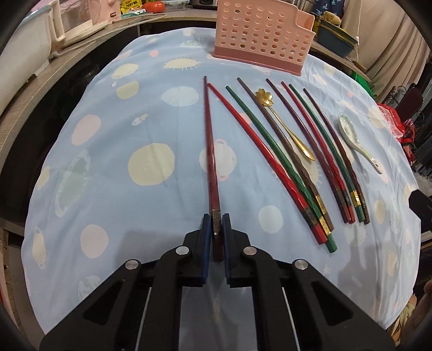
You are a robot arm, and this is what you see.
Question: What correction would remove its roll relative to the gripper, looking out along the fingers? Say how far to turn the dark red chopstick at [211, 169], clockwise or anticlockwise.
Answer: Turn it 7 degrees clockwise

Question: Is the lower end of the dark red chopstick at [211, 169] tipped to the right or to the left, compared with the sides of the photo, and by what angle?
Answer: 5 degrees right

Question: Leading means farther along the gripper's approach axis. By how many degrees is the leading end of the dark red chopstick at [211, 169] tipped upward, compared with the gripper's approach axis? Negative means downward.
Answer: 46

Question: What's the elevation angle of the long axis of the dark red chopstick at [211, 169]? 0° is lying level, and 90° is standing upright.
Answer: 2 degrees

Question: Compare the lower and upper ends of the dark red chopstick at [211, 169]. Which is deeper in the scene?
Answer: Upper

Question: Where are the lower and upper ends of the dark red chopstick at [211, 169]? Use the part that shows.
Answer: [219, 262] and [204, 76]

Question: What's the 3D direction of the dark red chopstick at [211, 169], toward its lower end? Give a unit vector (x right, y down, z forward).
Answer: x=0.08, y=0.88, z=-0.47

